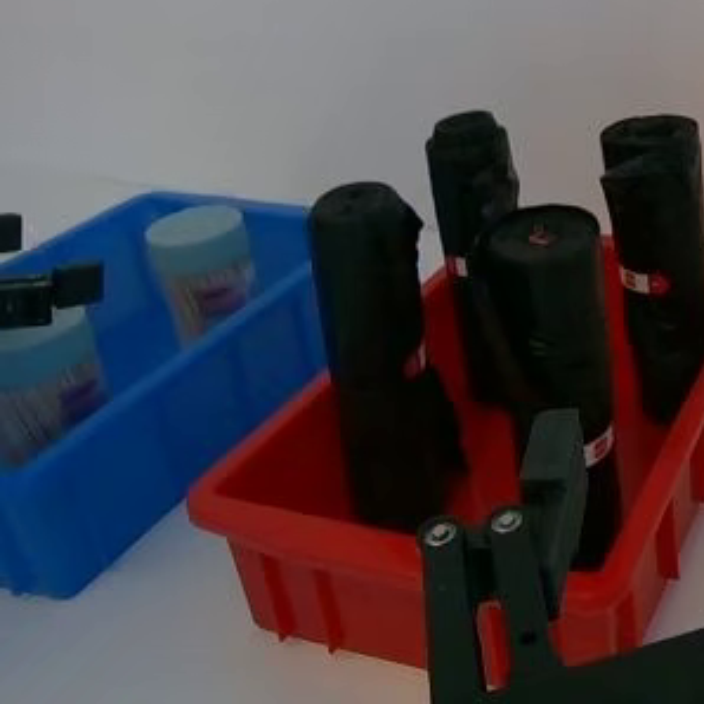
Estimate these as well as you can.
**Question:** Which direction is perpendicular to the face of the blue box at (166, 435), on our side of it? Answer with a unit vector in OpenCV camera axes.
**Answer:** x=0.82, y=0.23, z=-0.53

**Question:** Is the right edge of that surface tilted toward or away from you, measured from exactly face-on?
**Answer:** away

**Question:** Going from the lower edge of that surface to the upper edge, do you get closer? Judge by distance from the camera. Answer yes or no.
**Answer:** yes

